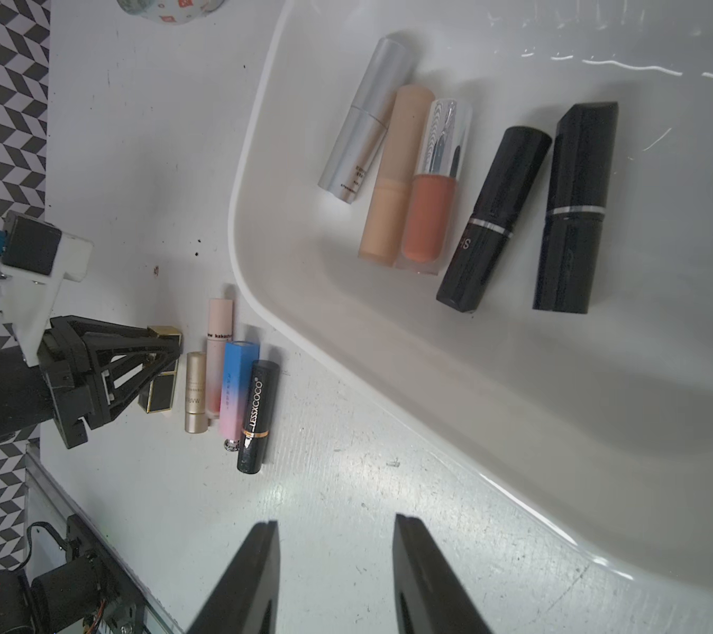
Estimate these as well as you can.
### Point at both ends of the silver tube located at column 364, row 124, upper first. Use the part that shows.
column 401, row 37 and column 334, row 196

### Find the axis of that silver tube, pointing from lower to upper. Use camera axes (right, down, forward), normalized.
[0.44, -0.86, -0.26]

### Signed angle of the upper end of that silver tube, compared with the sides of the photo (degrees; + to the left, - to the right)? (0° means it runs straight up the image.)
-23

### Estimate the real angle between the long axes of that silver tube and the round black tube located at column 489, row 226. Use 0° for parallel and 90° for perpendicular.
7 deg

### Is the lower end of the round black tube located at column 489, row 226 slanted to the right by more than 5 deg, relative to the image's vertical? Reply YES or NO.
NO

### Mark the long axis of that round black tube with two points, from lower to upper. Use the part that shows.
column 453, row 309 and column 532, row 127

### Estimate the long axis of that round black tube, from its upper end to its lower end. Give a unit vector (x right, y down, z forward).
[-0.34, 0.92, 0.20]

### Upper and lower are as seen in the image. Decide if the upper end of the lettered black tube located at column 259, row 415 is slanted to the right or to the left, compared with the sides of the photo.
To the right

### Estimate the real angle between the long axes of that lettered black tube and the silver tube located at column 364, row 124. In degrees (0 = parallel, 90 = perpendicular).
21 deg

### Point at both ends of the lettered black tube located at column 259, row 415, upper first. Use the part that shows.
column 269, row 361 and column 247, row 474

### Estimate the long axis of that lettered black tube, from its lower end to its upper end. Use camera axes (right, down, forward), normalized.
[0.22, -0.98, 0.00]

